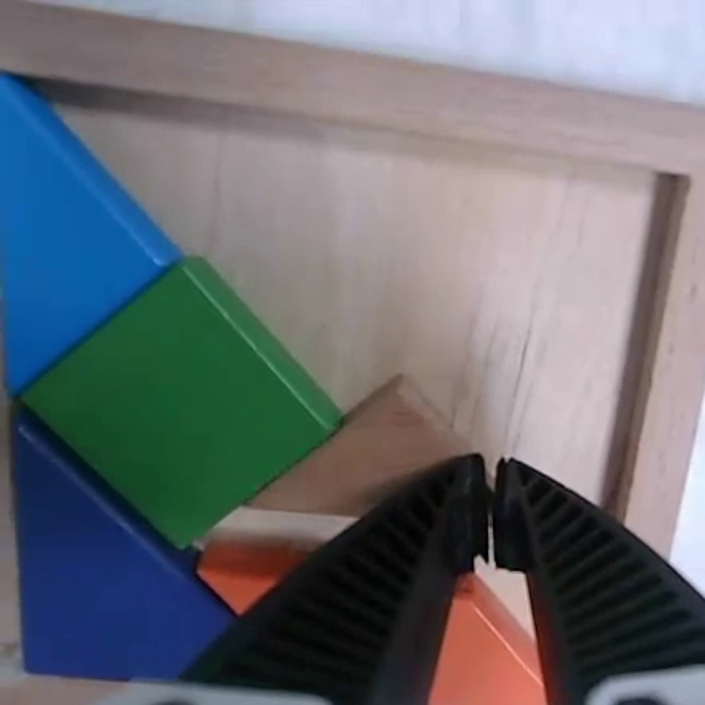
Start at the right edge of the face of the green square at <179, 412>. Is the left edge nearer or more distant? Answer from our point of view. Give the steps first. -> Normal (right, down, forward): x=-0.18, y=0.25, z=-0.95
Result: More distant.
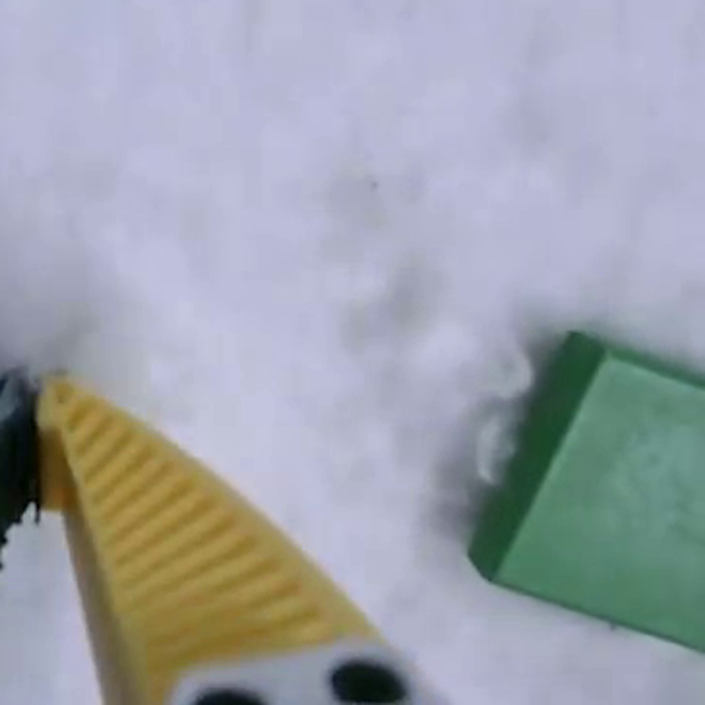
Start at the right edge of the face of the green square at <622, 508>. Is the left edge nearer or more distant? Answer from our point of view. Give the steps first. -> Normal (right, down, forward): x=0.21, y=0.29, z=-0.94
Result: Nearer.
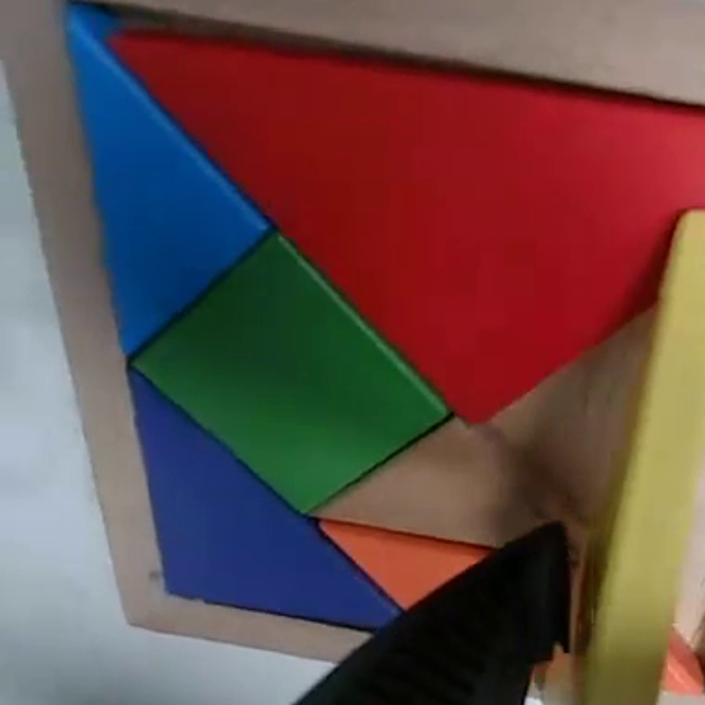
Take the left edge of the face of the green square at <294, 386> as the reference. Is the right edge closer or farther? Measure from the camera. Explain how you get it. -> Normal (right, down, forward): x=-0.35, y=0.44, z=-0.83
Result: Closer.
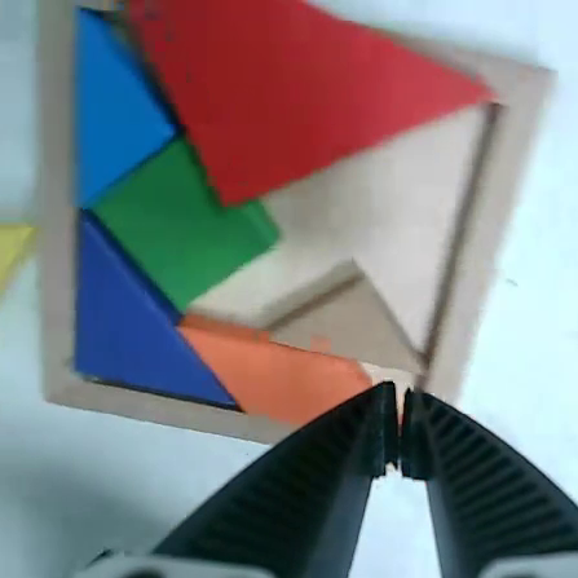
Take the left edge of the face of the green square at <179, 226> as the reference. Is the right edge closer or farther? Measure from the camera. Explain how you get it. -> Normal (right, down, forward): x=-0.25, y=0.39, z=-0.89
Result: Closer.
